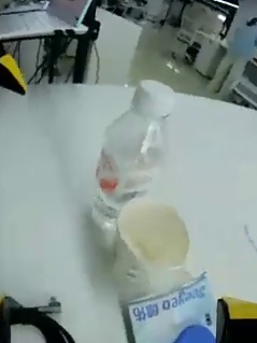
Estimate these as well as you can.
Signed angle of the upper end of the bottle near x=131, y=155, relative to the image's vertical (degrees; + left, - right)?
-25
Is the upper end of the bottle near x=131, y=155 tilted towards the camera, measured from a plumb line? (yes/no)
No
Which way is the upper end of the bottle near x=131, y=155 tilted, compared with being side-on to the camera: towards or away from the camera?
Towards the camera
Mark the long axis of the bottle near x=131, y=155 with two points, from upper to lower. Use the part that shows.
x=163, y=84 and x=99, y=225
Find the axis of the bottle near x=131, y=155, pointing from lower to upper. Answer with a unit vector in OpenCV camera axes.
x=0.36, y=-0.76, z=-0.54
